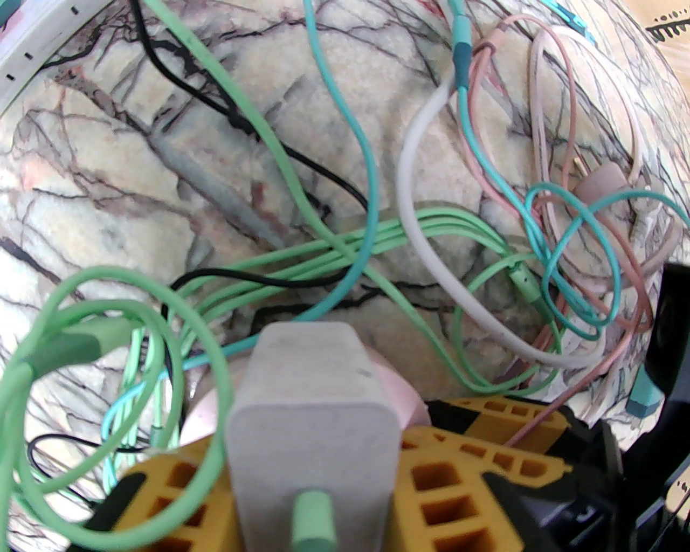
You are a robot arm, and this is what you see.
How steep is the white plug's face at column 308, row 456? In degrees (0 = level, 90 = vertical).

7 degrees

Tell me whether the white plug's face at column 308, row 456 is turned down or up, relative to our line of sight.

Down

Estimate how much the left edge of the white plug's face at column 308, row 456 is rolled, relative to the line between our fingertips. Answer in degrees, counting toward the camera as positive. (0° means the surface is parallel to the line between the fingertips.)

-1

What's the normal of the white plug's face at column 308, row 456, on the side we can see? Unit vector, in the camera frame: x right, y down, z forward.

[0.11, 0.12, -0.99]

